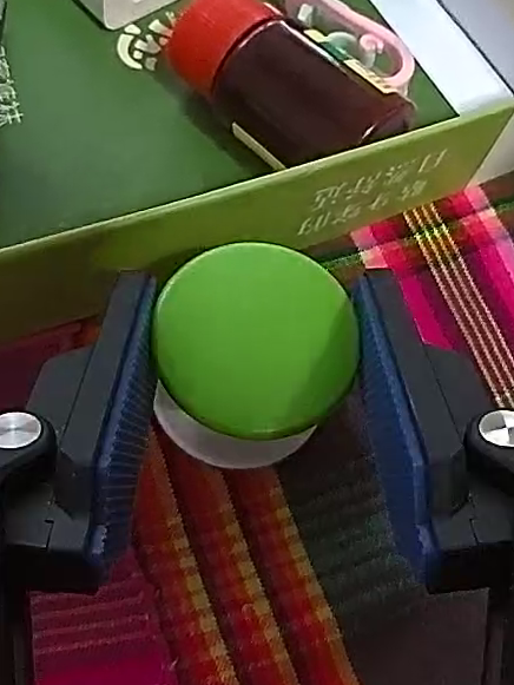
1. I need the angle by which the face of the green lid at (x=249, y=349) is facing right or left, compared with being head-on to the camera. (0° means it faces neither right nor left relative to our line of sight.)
right by 5 degrees
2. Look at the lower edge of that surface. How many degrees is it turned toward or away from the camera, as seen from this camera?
toward the camera by 13 degrees
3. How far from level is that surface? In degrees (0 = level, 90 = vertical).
9 degrees
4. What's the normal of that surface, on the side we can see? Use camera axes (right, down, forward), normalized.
(0.09, -0.24, -0.97)
